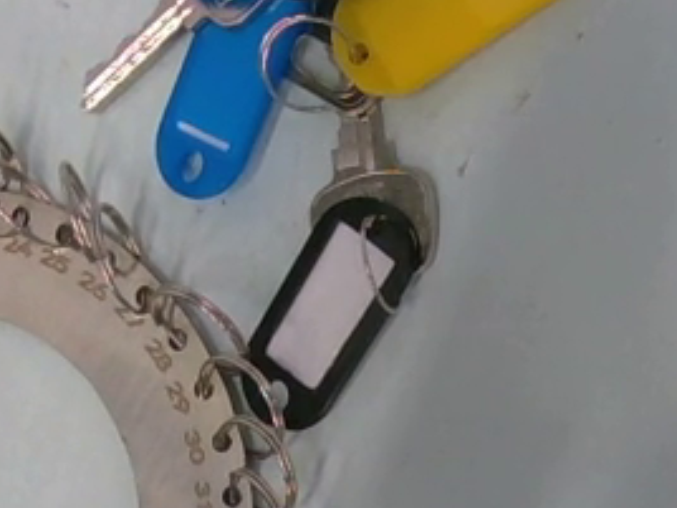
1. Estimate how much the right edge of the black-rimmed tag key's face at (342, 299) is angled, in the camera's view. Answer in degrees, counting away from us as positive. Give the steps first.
Normal (right, down, forward): [-0.35, -0.09, -0.93]
Result: -20
